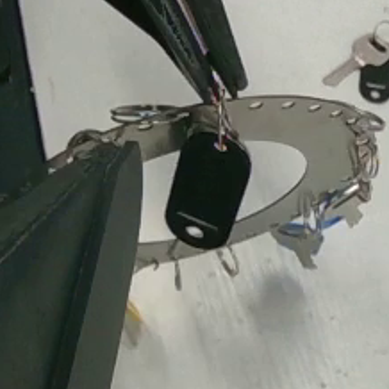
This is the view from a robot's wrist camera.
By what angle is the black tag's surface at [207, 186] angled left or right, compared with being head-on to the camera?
0 deg
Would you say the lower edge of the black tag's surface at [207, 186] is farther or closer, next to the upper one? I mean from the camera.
Farther
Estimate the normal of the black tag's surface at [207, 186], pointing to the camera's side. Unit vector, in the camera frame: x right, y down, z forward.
(-0.02, 0.50, -0.87)
